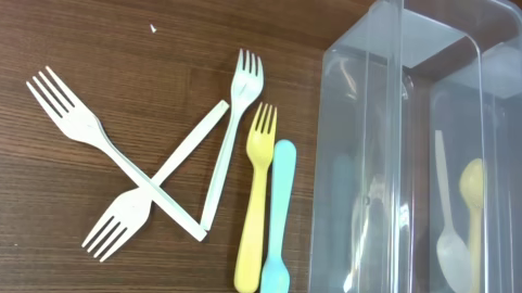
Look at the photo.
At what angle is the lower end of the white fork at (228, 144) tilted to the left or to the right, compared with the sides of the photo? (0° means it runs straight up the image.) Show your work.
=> Ends: lower (203, 229); upper (255, 53)
Result: 16° left
